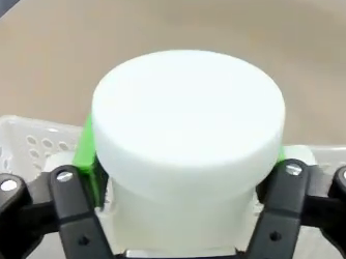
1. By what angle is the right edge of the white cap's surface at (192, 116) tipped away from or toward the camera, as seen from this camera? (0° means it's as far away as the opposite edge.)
3 degrees away
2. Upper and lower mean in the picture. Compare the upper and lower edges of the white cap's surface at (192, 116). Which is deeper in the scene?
upper
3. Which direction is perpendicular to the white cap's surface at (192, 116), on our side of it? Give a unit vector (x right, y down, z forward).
x=0.00, y=-0.70, z=-0.71
